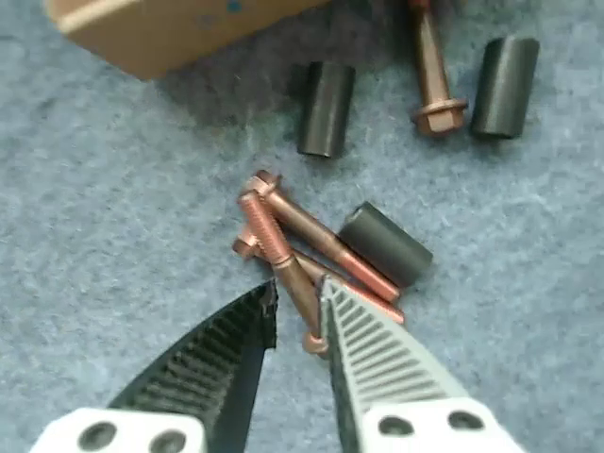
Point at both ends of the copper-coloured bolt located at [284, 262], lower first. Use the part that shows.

[325, 334] and [245, 192]

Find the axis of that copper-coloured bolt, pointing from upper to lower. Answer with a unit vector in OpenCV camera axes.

[0.45, 0.84, 0.30]

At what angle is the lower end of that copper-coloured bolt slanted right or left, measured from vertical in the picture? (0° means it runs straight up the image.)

29 deg right

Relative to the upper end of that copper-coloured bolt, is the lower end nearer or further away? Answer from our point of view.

further away

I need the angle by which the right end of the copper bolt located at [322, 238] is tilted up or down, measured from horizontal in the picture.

39 deg down

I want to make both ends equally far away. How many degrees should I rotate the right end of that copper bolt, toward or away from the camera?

turn it 8 deg toward the camera

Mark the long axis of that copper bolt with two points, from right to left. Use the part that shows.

[396, 298] and [250, 179]

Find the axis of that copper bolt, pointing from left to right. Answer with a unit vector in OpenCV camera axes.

[0.77, 0.63, 0.07]

